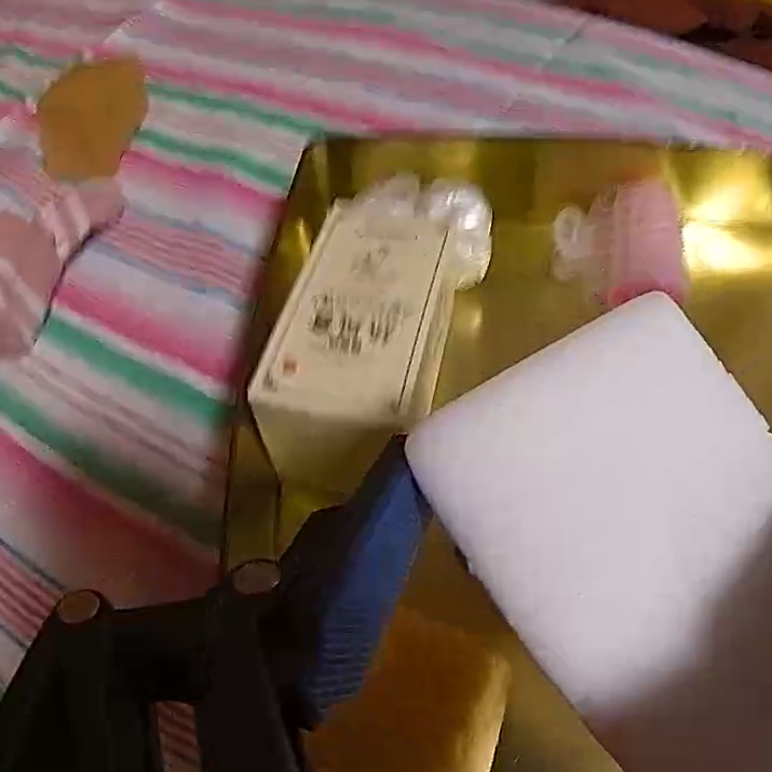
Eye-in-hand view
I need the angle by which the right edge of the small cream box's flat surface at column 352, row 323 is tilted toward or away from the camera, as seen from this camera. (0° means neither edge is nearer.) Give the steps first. Normal (right, down, forward): (-0.06, -0.58, -0.82)
Result: toward by 7°
